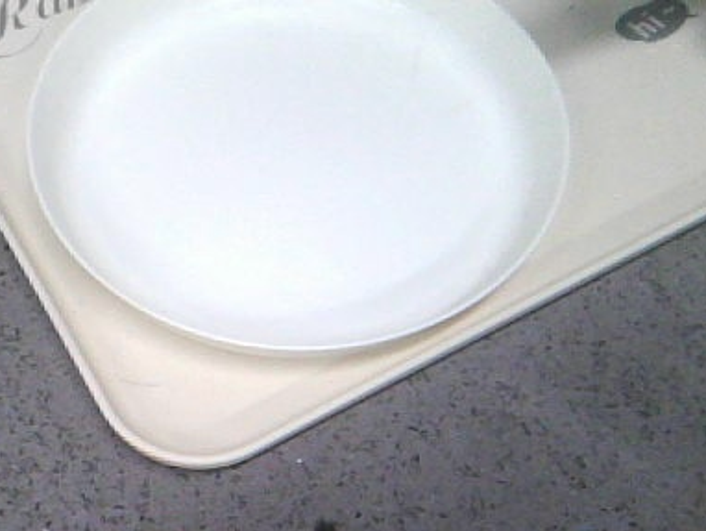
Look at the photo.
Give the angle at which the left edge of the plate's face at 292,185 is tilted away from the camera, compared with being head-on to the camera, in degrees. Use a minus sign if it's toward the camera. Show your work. Normal (right, down, forward): [0.12, -0.57, -0.81]
Result: -5
